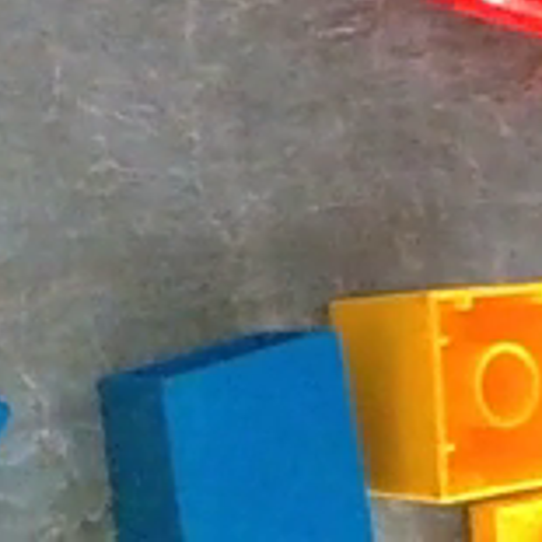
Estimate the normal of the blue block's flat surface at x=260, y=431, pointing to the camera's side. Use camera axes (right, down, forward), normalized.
x=0.40, y=-0.04, z=-0.92
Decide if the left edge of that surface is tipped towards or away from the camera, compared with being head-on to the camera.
Towards
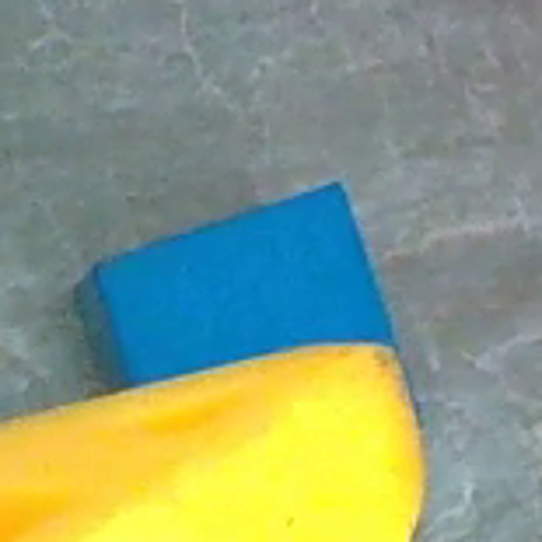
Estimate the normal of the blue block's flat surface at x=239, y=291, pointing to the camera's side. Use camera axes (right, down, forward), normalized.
x=0.16, y=-0.09, z=-0.98
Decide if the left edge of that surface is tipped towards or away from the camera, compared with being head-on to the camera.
Towards
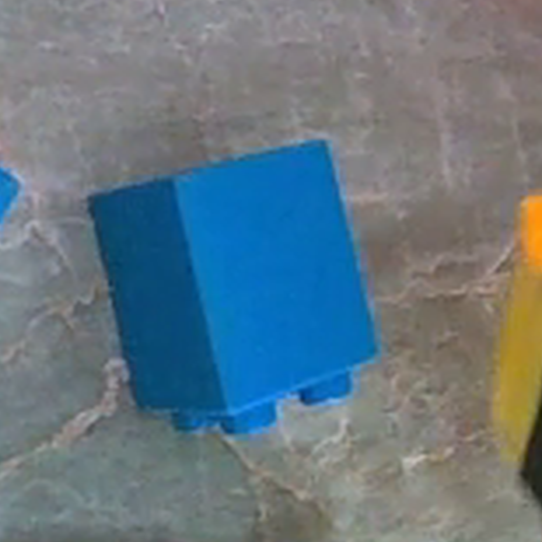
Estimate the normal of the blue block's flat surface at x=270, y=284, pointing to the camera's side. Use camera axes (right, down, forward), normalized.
x=0.54, y=-0.05, z=-0.84
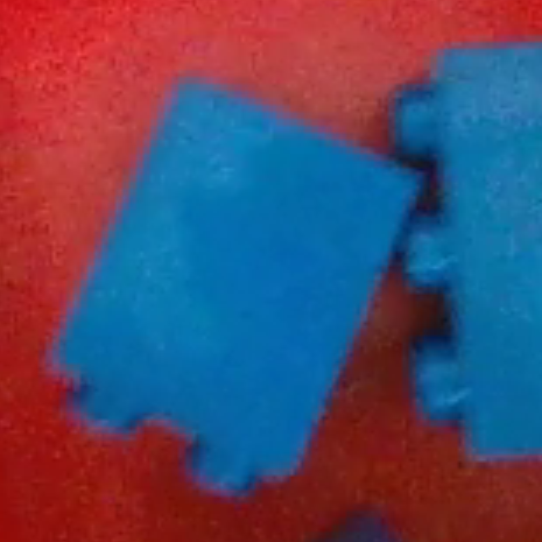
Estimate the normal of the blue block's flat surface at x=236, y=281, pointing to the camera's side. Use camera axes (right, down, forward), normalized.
x=-0.01, y=0.00, z=-1.00
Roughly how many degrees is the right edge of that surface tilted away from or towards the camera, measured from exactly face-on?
Towards by 2 deg
